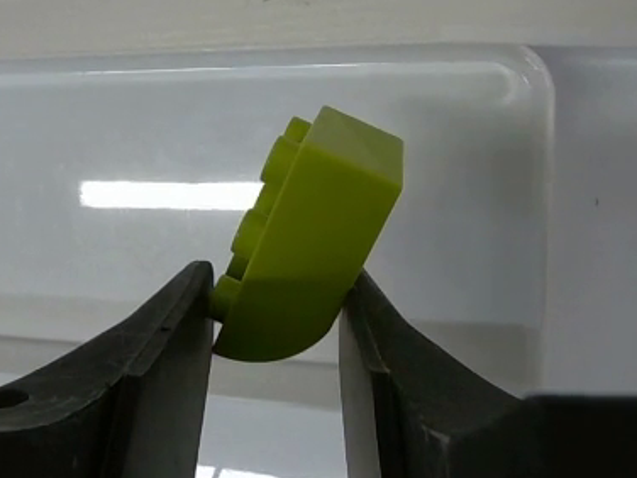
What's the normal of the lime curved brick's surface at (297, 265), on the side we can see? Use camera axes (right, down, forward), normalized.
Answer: x=0.03, y=0.46, z=-0.89
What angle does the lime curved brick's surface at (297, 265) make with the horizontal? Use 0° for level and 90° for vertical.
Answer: 24°
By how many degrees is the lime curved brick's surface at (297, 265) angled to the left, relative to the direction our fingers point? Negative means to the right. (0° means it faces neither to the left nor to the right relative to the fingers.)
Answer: -1
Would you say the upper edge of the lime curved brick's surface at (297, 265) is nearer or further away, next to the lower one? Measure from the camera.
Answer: nearer
